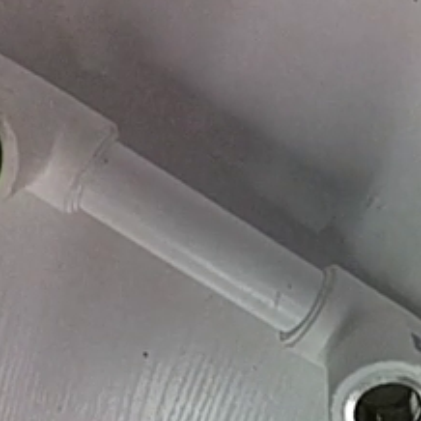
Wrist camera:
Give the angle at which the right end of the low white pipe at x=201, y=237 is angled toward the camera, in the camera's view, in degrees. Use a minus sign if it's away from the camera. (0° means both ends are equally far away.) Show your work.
Ends: right x=312, y=306; left x=90, y=168
Axis, left to right (right, down, forward): [0.84, 0.54, 0.06]
Result: -4
